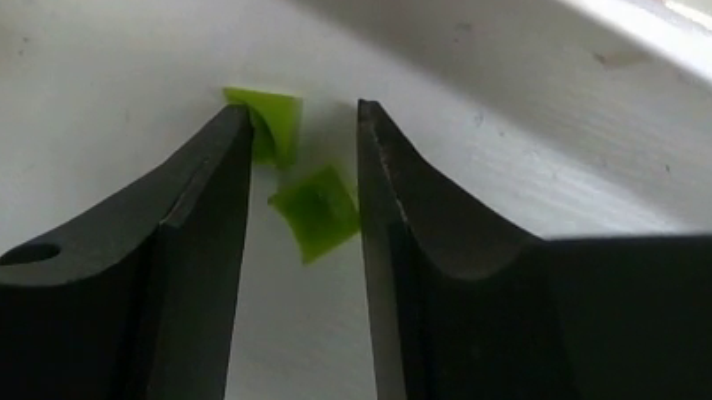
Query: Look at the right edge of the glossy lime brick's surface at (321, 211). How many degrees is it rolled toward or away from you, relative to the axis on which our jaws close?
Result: 7° toward
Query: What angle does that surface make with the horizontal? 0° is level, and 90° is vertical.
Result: 1°
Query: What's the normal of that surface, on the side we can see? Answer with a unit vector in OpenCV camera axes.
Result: (-0.08, 0.11, -0.99)
